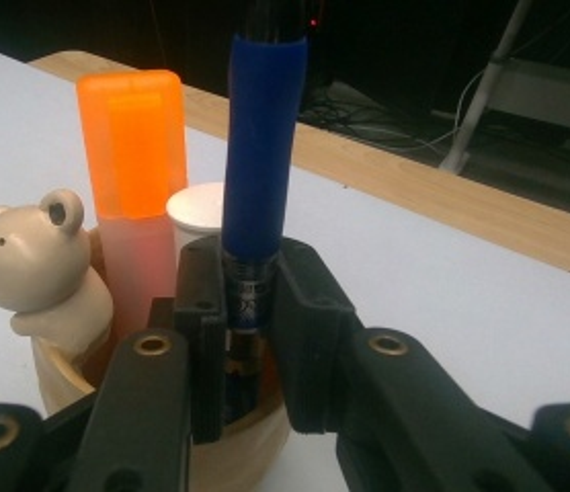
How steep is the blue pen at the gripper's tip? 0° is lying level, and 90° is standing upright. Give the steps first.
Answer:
Ends: upper x=266, y=0; lower x=244, y=423
Axis, lower to upper (right, down, forward): (0.08, -0.84, -0.54)
Up: (0.15, -0.74, -0.65)
Result: 81°
